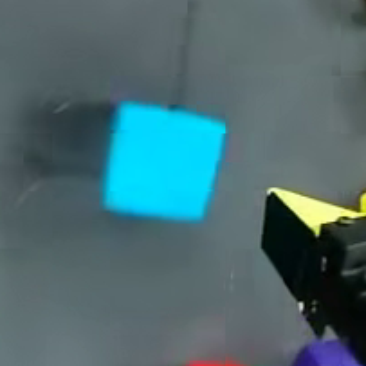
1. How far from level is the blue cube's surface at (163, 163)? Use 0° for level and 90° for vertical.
2°
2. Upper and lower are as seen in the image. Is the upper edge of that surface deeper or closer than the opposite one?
Closer
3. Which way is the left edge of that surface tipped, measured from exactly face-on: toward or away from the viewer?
Toward
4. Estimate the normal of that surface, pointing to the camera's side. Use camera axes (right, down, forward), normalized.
[0.22, 0.25, -0.94]
